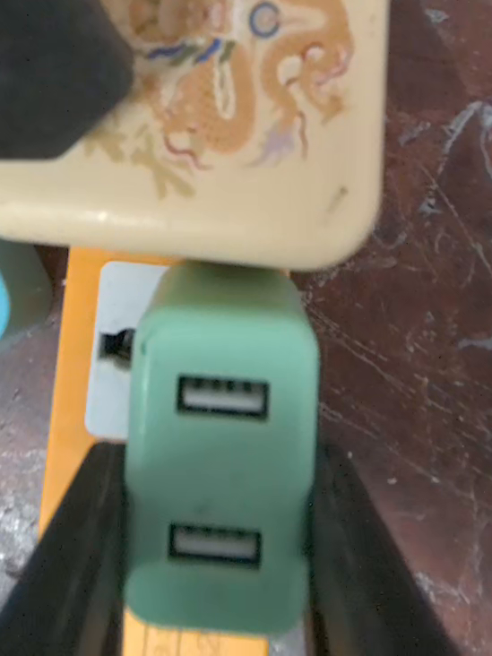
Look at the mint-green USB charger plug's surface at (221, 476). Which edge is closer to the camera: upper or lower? upper
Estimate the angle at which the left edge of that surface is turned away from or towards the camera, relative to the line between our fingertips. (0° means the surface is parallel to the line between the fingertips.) 2 degrees away
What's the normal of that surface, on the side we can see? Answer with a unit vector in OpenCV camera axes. (0.01, 0.22, -0.97)
